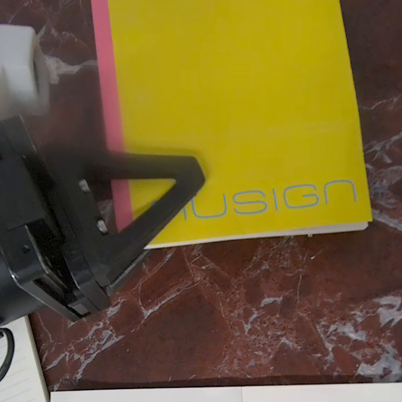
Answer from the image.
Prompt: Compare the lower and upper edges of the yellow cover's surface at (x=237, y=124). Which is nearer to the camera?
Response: lower

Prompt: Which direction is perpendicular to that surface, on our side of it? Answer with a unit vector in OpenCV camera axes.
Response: (0.03, -0.38, -0.92)

